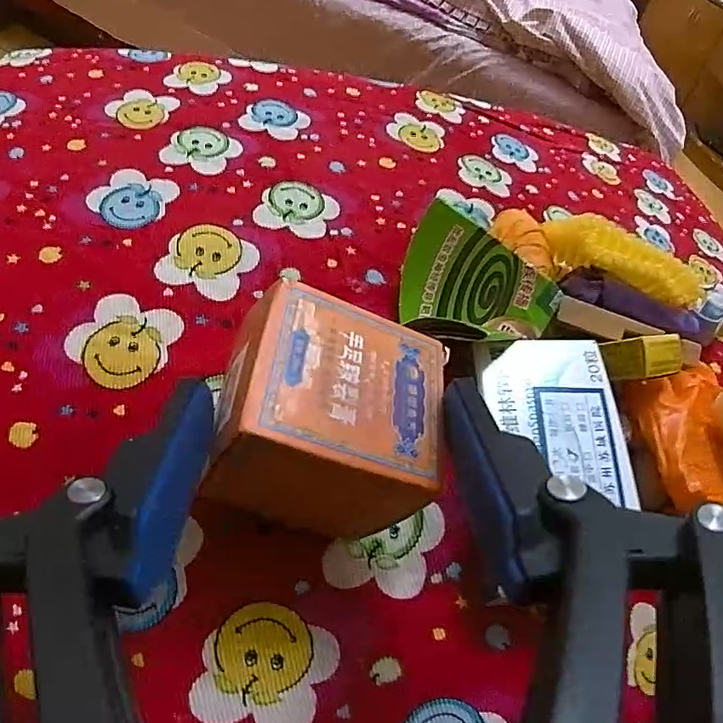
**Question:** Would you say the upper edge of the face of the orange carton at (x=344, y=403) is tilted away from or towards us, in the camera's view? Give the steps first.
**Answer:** Normal (right, down, forward): (0.43, -0.44, -0.79)
Result: Away.

